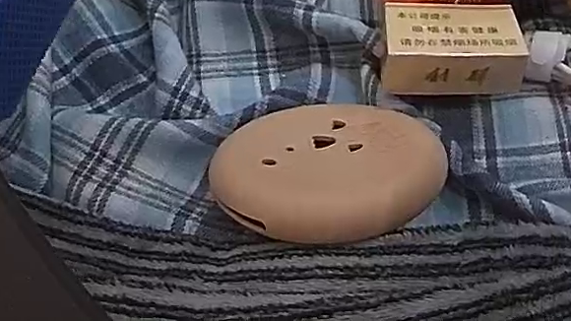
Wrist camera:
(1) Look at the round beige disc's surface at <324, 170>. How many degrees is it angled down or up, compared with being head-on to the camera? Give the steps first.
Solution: Normal (right, down, forward): [-0.09, -0.77, -0.63]
Result: 50 deg up
